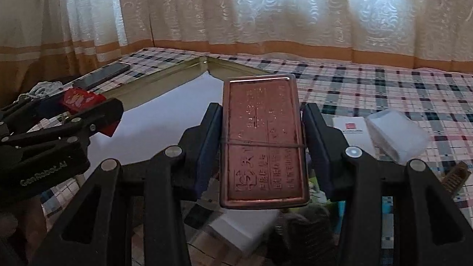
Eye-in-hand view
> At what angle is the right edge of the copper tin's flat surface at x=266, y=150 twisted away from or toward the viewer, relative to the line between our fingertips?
3° toward the viewer
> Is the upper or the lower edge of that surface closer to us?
the lower edge
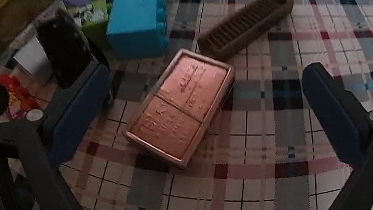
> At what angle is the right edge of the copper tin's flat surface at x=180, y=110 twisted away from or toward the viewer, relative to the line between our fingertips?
3° toward the viewer
